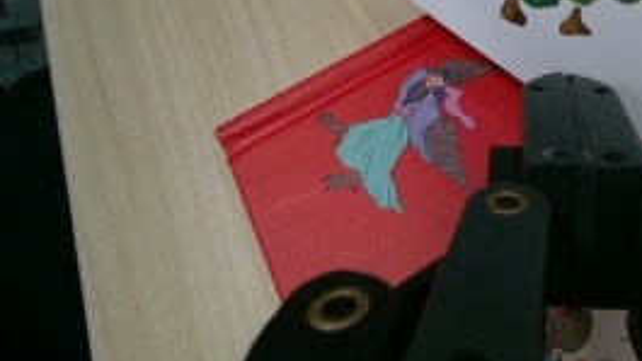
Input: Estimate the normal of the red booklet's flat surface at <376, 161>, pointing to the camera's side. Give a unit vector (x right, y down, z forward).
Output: [-0.37, -0.34, -0.87]
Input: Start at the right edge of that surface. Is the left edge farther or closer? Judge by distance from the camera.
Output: farther
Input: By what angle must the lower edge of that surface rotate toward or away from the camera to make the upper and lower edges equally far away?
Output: turn it away from the camera by 23°
